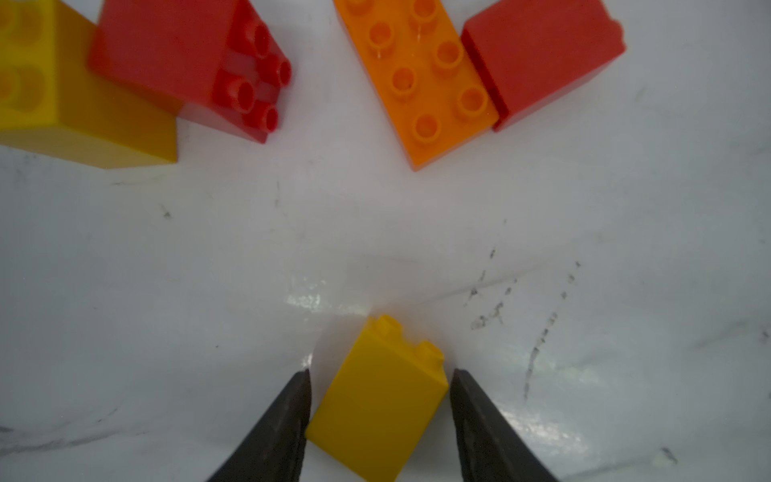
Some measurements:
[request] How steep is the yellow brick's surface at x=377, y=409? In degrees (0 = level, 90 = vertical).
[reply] 3 degrees
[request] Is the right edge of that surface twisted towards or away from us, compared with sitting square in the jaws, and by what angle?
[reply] towards us by 2 degrees
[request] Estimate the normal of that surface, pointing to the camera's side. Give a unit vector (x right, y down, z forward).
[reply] x=-0.03, y=-0.01, z=-1.00
